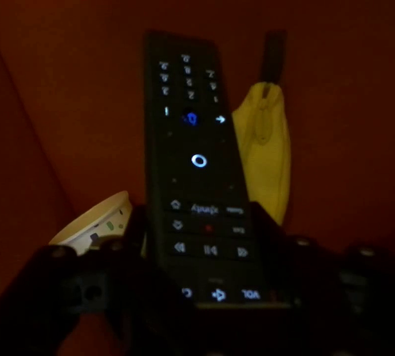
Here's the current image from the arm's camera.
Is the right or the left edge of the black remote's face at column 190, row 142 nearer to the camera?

left

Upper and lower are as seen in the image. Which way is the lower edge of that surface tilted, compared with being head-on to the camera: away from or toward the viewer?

toward

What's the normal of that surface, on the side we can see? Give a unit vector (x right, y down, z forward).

x=0.32, y=-0.46, z=-0.83

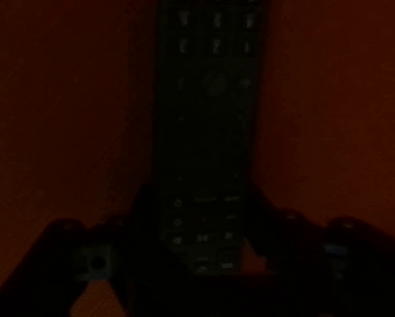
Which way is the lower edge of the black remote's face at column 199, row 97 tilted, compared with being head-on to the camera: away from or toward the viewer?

away

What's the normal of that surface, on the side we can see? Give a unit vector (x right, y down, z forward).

x=0.31, y=0.31, z=-0.90

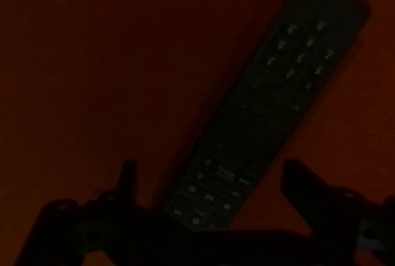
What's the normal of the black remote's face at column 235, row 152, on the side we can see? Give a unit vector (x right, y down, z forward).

x=0.15, y=0.14, z=-0.98

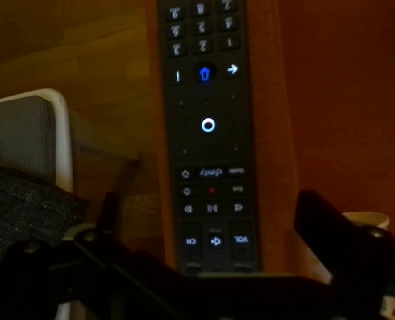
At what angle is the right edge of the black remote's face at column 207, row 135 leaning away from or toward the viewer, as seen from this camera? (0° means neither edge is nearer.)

3° toward

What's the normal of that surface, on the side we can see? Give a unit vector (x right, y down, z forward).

x=-0.08, y=0.01, z=-1.00

